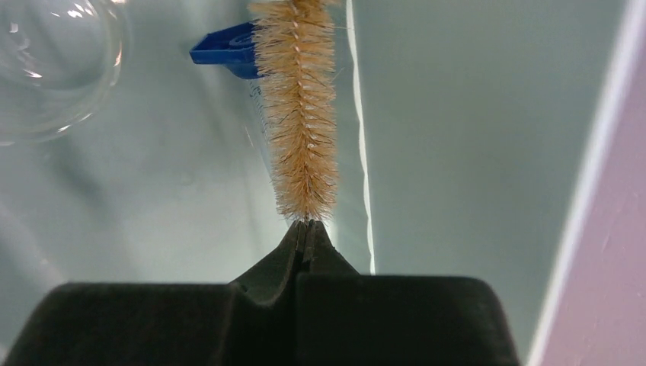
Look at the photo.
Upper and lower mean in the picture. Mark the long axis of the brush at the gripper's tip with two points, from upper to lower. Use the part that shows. (286, 0) and (309, 221)
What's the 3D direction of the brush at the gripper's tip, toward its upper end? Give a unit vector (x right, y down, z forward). (-0.09, -0.96, -0.27)
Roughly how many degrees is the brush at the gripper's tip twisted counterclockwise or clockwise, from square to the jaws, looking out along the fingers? 6 degrees CCW
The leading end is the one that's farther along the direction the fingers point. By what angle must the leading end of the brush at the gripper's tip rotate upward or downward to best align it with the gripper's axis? turn it 57 degrees down
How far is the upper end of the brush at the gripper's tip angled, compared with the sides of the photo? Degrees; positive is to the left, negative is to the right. 6
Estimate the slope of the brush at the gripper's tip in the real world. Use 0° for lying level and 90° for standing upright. 11 degrees
